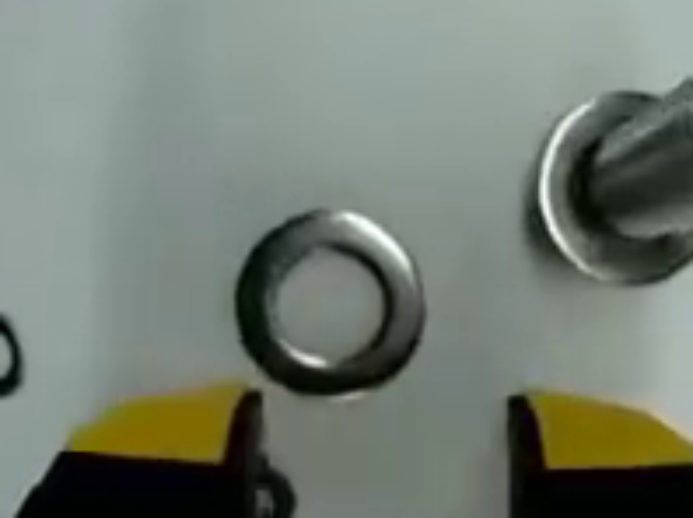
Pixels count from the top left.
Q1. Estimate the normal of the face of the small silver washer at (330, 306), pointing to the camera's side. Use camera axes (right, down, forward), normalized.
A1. [-0.06, -0.03, -1.00]

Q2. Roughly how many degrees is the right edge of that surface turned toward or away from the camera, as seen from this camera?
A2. 5 degrees toward the camera

